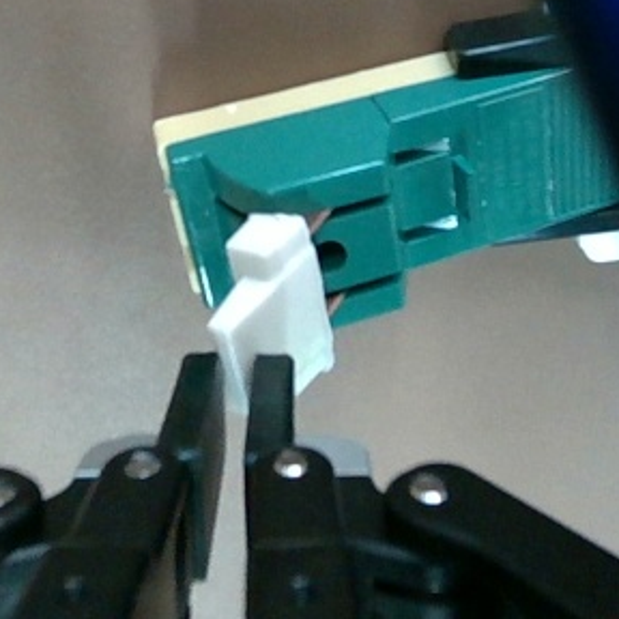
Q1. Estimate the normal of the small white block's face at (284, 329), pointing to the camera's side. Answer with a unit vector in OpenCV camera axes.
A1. [0.81, 0.13, -0.58]

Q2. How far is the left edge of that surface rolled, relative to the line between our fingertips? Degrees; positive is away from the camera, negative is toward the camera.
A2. -52

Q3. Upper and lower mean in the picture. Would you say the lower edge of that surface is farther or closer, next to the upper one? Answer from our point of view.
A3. Farther.

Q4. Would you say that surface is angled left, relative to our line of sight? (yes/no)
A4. No.

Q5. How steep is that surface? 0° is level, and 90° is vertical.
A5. 44 deg.

